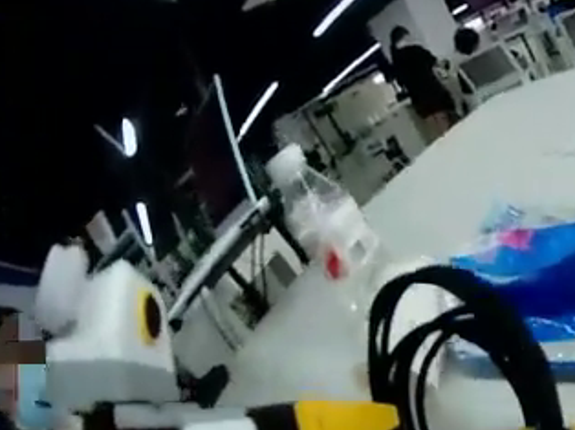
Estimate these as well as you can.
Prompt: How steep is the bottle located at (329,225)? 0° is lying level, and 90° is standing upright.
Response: 78 degrees.

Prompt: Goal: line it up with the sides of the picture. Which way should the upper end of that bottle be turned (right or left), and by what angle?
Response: Turn it right by 36 degrees.

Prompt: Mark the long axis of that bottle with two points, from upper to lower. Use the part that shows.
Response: (279,151) and (383,296)

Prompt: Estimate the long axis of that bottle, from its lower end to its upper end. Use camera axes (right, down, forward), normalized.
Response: (-0.60, -0.79, 0.12)

